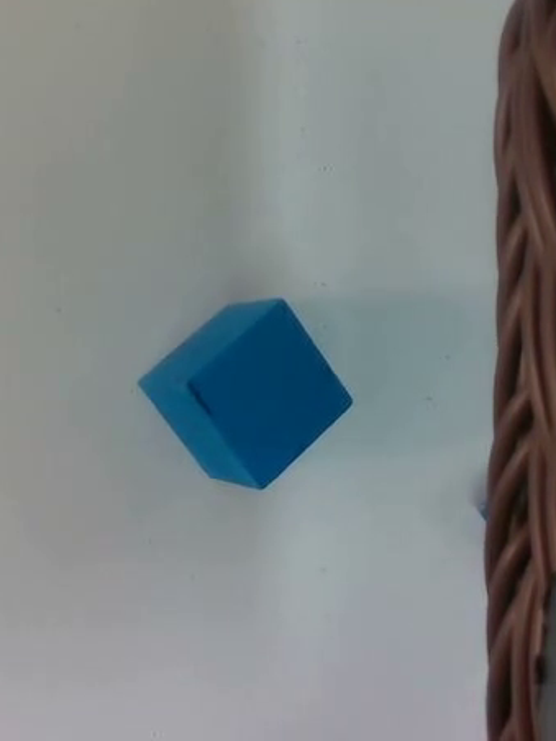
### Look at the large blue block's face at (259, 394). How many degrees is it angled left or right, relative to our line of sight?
25 degrees right

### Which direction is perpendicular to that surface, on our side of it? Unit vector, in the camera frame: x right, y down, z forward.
[0.44, -0.01, -0.90]

